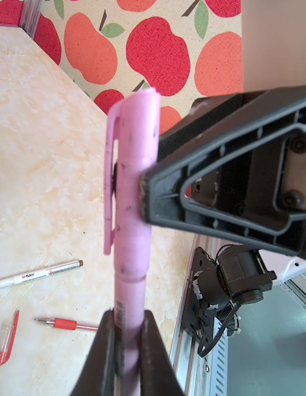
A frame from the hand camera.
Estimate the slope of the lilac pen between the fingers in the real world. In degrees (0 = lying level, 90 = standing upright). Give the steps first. Ends: upper (134, 87); lower (125, 395)
Axis, lower to upper (right, down, forward): [0.05, -0.98, -0.21]
Up: [0.63, -0.53, -0.57]
Result: 42°.
